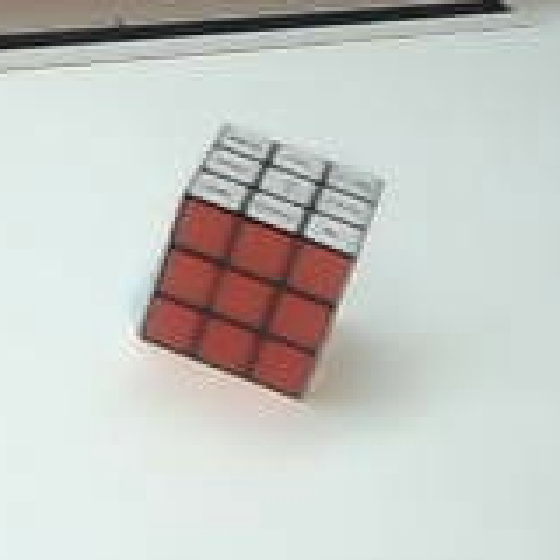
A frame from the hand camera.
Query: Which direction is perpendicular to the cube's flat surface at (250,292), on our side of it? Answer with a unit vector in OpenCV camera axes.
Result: [-0.19, 0.48, -0.86]
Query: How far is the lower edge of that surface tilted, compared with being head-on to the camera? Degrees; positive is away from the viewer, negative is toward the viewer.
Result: 30
